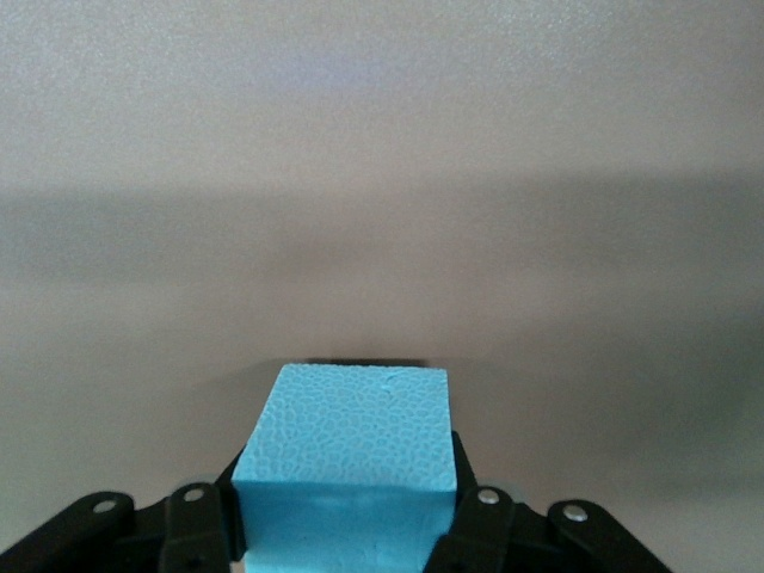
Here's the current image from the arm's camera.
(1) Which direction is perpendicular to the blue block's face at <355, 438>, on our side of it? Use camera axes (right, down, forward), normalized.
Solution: [0.04, -0.90, -0.44]
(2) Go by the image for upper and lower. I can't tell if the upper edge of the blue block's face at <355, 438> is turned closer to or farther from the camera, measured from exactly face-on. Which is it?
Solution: Farther.
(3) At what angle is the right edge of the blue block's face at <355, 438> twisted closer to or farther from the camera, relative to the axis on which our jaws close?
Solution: 4 deg farther.
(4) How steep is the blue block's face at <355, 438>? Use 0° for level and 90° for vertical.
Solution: 84 deg.
